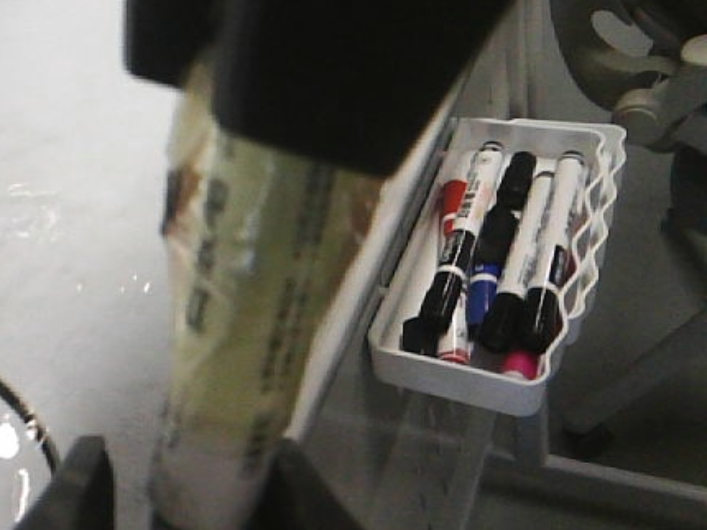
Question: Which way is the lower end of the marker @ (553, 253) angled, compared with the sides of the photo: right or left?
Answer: Left.

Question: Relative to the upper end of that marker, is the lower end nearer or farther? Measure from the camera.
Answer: Nearer.

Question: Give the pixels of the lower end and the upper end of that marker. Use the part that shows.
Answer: (533, 352) and (575, 152)

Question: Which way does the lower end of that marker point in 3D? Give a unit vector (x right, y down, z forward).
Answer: x=-0.28, y=0.68, z=-0.68

